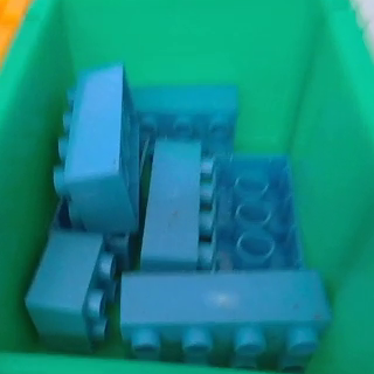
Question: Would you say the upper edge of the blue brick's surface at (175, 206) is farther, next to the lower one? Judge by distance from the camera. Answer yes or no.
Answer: Yes.

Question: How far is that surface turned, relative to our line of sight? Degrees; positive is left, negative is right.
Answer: -1

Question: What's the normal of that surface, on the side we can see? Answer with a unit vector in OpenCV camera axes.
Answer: (0.03, -0.74, -0.67)

